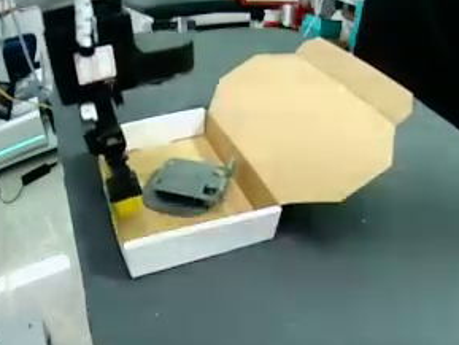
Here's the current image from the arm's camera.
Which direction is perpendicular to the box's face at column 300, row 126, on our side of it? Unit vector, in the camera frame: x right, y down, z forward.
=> x=-0.41, y=-0.59, z=-0.70
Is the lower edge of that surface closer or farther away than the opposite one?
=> closer
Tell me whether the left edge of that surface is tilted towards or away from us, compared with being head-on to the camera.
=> away
